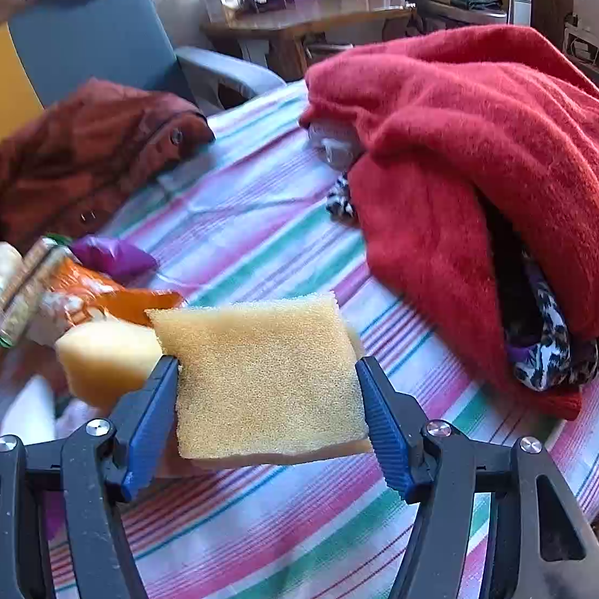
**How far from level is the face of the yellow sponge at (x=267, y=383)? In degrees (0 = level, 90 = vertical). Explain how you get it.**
Normal (right, down, forward): (0.10, -0.33, -0.94)
Up: (-0.14, -0.54, -0.83)
Result: 19 degrees

